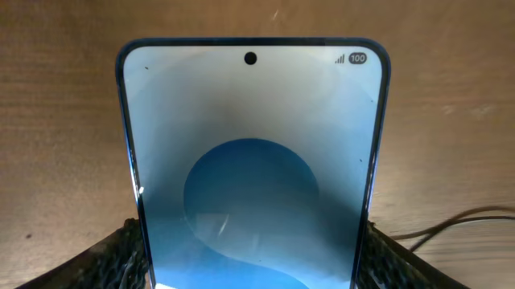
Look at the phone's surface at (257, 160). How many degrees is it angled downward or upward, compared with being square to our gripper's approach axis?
Up by 10 degrees.
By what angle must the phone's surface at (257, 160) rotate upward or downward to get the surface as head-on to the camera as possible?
Turn it up by 20 degrees.
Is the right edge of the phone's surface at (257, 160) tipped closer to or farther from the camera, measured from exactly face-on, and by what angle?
Closer by 2 degrees.
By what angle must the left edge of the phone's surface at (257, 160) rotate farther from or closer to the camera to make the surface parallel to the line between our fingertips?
Turn it closer to the camera by 1 degree.
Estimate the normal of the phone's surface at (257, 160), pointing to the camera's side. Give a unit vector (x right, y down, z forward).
[-0.03, 0.28, -0.96]
